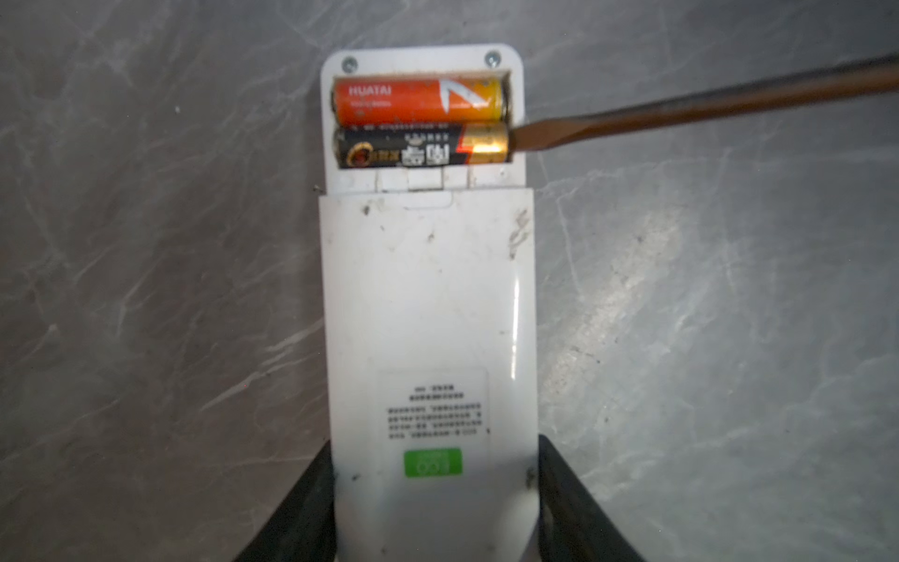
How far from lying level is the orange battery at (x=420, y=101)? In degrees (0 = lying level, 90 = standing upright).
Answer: 7 degrees
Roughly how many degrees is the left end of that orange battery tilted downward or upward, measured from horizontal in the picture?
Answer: 1 degree downward
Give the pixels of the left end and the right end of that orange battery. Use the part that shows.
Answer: (x=332, y=103) and (x=507, y=100)
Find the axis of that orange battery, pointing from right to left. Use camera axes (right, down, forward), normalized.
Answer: [-1.00, 0.01, -0.04]
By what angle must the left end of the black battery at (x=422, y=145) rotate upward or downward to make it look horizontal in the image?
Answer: turn it 1 degree upward
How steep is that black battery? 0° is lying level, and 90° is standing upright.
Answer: 5 degrees
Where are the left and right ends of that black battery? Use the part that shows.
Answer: (x=334, y=147) and (x=508, y=144)
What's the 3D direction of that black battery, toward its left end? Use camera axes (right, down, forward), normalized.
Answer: [-1.00, 0.01, 0.00]
